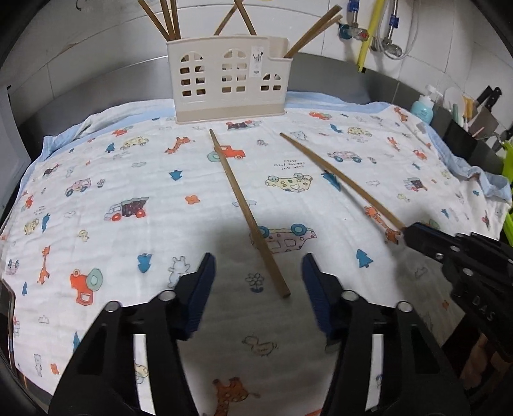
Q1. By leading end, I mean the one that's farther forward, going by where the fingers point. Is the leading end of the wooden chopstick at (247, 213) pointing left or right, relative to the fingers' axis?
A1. Left

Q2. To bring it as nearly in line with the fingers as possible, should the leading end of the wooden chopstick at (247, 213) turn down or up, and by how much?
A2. Turn it 36 deg down

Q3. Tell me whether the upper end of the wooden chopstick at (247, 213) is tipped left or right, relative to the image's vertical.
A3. Left

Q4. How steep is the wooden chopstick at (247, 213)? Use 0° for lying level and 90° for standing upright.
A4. 0 deg

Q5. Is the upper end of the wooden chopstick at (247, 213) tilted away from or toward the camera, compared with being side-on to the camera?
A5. Away from the camera

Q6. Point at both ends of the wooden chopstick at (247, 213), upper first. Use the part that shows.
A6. (209, 129) and (286, 297)

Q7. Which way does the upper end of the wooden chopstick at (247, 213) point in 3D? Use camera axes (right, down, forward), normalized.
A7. [-0.37, -0.73, 0.58]

